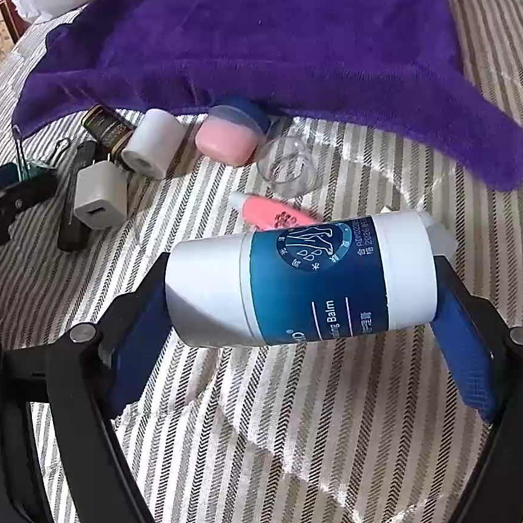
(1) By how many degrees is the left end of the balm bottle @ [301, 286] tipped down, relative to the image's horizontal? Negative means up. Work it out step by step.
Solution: Ends: left [166, 300]; right [434, 262]
Result: 8
